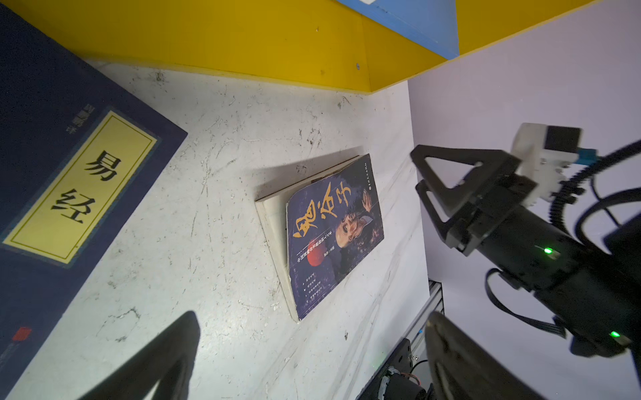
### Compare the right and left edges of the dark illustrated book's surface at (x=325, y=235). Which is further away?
right

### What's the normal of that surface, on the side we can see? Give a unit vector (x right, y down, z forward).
(0.77, 0.07, -0.64)

